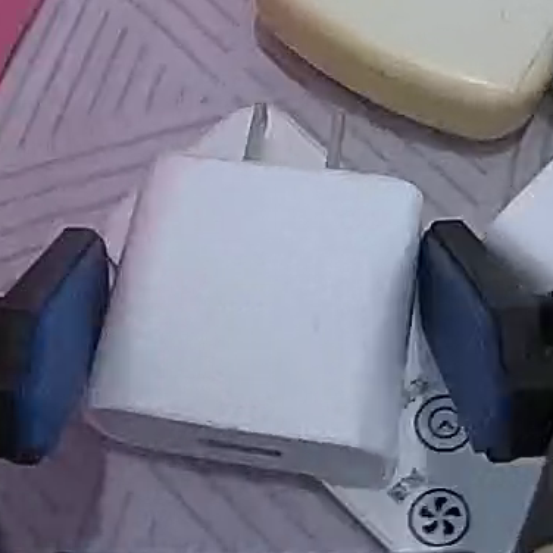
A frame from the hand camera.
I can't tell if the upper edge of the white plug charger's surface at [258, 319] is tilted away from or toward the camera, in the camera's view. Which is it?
away
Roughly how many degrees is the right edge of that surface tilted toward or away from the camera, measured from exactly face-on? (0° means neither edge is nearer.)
toward by 2°
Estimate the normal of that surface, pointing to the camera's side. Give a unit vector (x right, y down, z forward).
[-0.02, -0.34, -0.94]
